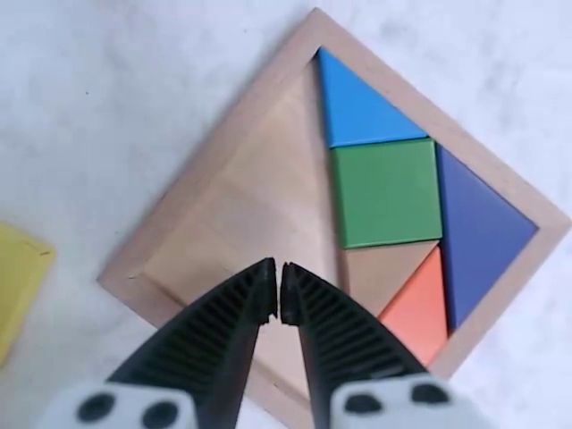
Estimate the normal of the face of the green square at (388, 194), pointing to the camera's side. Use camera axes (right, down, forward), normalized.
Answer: (0.02, 0.01, -1.00)
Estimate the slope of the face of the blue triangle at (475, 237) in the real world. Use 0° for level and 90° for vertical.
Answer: 1 deg
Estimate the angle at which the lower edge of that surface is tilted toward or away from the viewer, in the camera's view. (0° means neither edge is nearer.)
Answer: away by 5 deg
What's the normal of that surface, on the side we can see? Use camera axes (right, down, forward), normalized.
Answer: (0.05, 0.03, -1.00)
